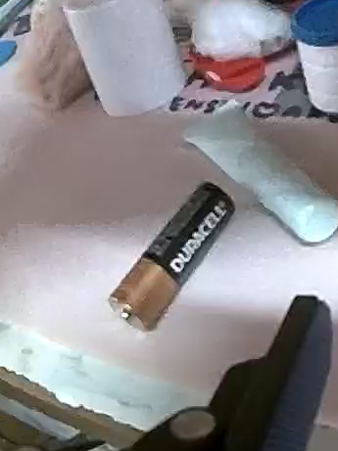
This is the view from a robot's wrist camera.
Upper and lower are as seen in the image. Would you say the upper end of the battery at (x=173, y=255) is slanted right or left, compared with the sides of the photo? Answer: Right.
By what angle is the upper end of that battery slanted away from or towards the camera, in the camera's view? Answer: 18 deg away from the camera.
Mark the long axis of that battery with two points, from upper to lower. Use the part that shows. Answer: (x=222, y=189) and (x=126, y=321)
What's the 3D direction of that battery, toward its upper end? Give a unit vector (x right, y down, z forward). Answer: x=0.59, y=-0.73, z=0.34
